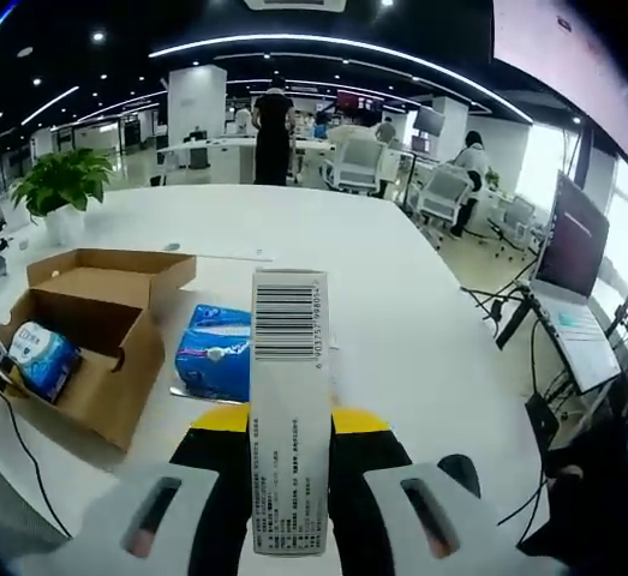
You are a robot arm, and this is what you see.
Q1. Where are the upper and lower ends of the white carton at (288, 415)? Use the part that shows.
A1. (289, 270) and (285, 555)

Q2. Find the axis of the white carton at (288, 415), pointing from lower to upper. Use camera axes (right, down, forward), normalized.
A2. x=-0.03, y=-0.95, z=0.30

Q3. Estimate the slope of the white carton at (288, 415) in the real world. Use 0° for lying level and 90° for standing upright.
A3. 35°

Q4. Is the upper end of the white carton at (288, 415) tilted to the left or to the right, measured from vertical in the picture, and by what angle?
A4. right by 1°

